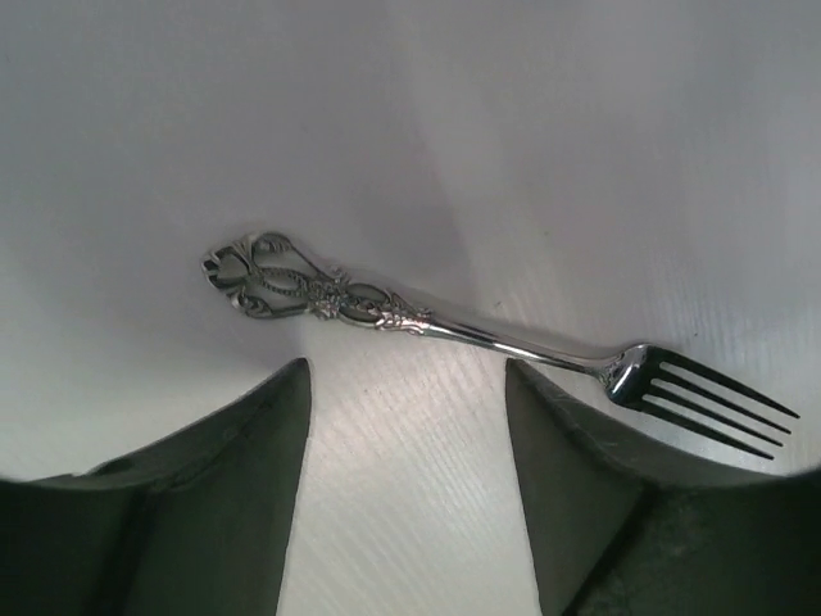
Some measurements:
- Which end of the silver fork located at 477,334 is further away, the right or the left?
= Right
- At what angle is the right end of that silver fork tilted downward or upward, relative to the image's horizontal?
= Down by 16 degrees
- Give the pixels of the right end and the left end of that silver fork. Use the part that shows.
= 796,423 and 203,258
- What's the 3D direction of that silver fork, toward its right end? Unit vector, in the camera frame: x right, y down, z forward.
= (0.91, 0.26, 0.34)
